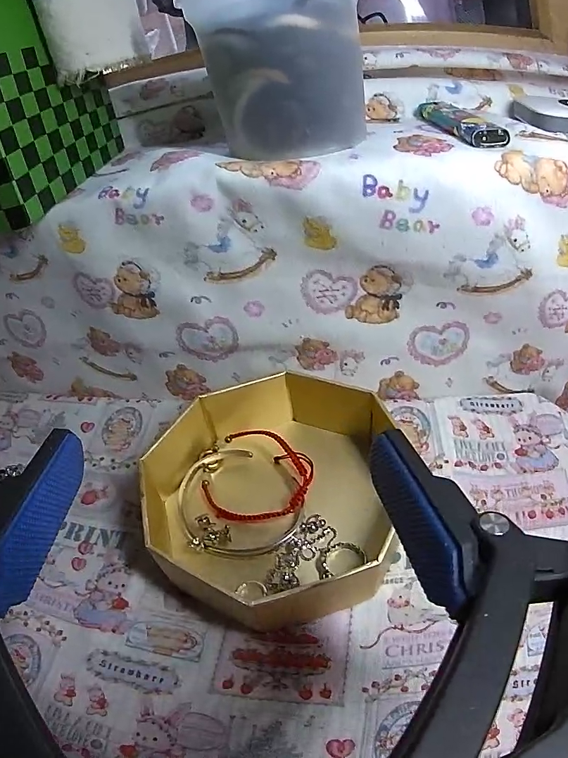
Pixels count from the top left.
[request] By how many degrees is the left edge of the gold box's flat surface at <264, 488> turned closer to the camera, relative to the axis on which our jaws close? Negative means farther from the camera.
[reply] -10
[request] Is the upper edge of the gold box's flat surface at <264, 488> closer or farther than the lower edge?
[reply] Farther.
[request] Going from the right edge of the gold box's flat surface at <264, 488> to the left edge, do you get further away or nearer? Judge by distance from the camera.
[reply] Further away.
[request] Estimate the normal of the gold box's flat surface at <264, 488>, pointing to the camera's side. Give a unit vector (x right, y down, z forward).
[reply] [-0.10, -0.75, -0.65]
